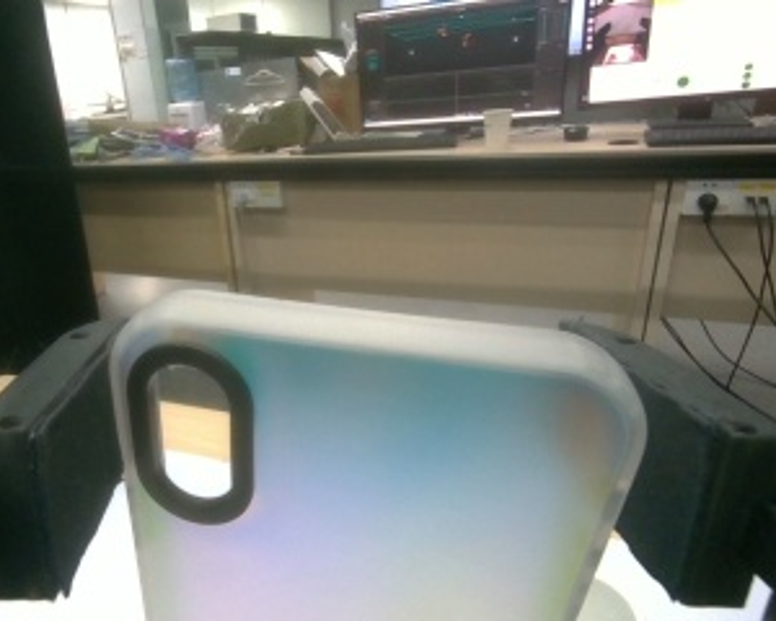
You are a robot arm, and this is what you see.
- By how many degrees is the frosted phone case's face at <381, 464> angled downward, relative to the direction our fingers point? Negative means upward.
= 4
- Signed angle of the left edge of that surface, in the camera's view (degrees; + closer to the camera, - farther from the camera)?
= -2
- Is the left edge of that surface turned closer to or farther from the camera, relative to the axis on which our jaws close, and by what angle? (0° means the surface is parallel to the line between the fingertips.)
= farther by 10 degrees
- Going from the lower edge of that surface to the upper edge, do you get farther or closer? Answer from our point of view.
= closer
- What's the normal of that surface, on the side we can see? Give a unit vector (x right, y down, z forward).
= x=0.00, y=0.36, z=-0.93
